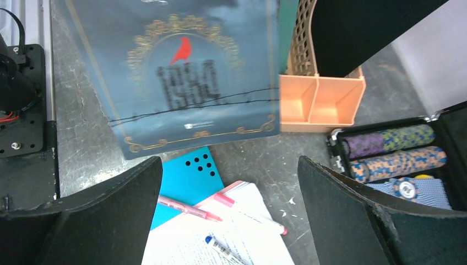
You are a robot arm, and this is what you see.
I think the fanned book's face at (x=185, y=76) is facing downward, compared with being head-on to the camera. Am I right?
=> yes
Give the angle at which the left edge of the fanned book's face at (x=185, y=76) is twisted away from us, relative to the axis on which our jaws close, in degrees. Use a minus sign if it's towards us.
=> -8
